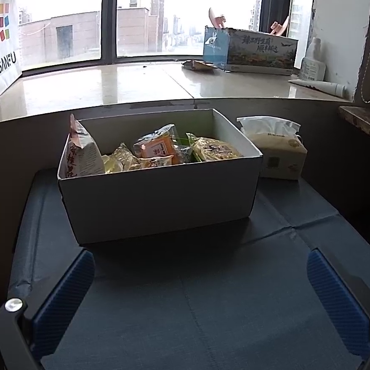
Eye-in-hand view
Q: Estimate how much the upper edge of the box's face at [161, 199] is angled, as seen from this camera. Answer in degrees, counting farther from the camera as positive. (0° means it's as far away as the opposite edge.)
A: -38
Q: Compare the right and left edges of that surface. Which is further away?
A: Right.
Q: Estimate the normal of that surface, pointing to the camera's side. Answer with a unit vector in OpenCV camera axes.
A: x=0.27, y=0.56, z=-0.78
